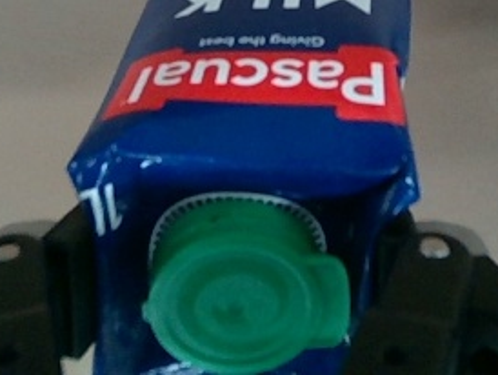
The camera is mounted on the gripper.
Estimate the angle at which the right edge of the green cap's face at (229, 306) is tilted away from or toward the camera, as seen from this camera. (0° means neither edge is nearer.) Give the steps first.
Normal (right, down, forward): x=0.00, y=0.53, z=-0.85
Result: Toward by 1 deg.
